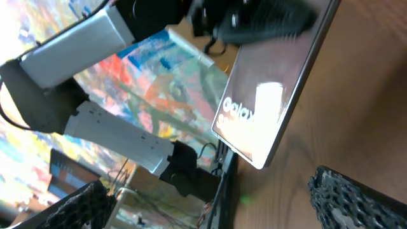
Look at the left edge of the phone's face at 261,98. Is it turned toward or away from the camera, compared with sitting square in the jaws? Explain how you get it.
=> Normal (right, down, forward): (-0.84, -0.15, -0.53)
Line between the fingertips: (1.00, 0.01, 0.00)
Result: away from the camera
